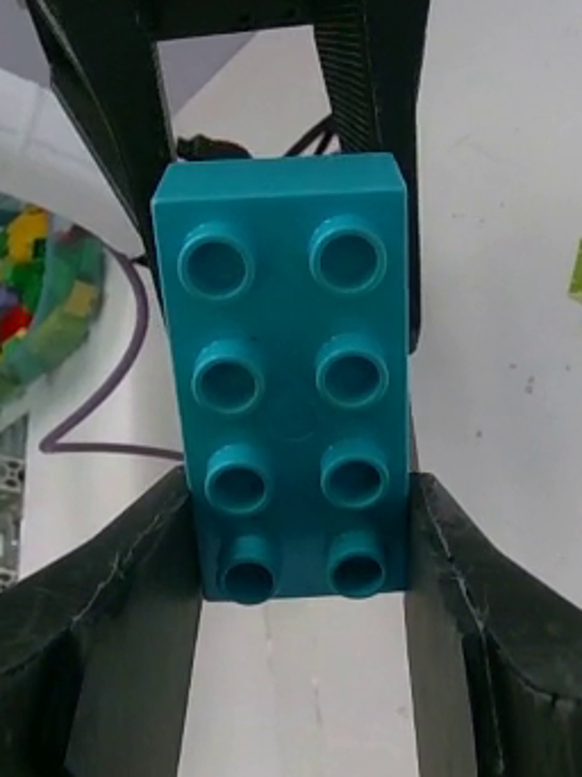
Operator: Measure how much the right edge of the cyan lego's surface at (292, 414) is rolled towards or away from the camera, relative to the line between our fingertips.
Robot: away by 2 degrees
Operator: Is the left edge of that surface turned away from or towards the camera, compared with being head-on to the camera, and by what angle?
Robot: away by 2 degrees
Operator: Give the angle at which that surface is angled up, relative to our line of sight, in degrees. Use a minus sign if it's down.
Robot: -29
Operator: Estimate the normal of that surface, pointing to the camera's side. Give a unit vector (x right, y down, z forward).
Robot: (-0.02, 0.45, -0.89)
